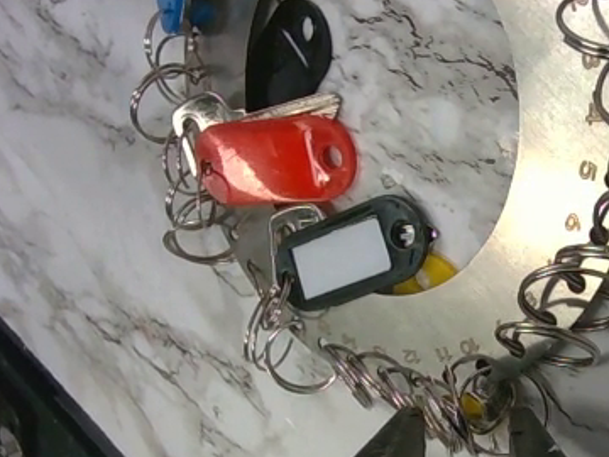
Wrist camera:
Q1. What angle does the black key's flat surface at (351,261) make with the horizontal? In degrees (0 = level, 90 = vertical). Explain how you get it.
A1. Normal (right, down, forward): x=-0.65, y=0.04, z=-0.76
Up: x=-0.77, y=0.20, z=-0.61
Result: 14°

